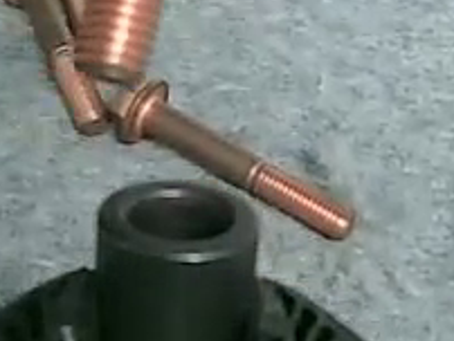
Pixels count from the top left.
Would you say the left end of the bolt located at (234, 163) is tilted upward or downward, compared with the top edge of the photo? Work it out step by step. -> Ends: left (118, 98); right (351, 229)
Result: upward
